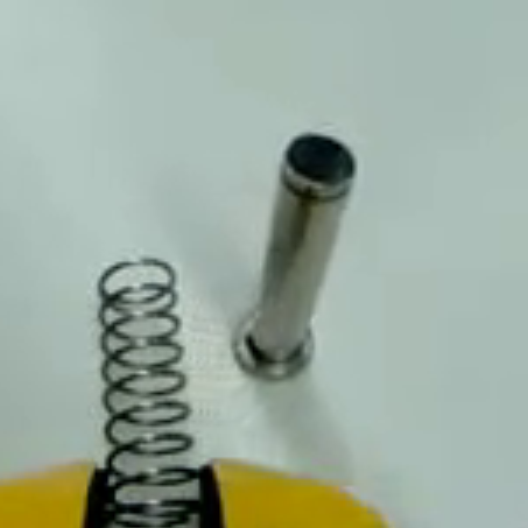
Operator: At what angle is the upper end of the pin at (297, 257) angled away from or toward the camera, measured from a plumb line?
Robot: 0 degrees.
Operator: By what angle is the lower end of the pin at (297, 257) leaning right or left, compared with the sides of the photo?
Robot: Left by 15 degrees.
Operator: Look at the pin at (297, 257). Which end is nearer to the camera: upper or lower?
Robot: The upper end.
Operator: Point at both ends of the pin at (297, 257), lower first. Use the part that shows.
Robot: (263, 377) and (327, 135)
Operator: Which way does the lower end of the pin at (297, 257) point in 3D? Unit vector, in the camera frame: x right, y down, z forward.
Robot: x=-0.11, y=0.57, z=0.81
